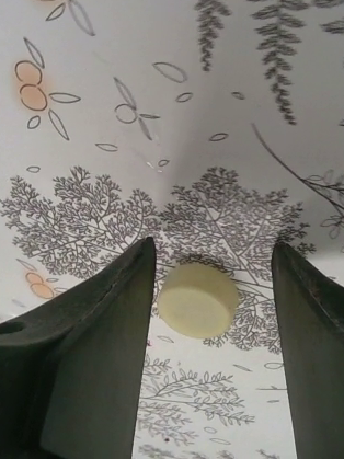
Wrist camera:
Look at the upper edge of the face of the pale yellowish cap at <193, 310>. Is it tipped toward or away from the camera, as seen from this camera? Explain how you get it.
Normal (right, down, forward): [-0.31, 0.57, -0.76]
Result: toward
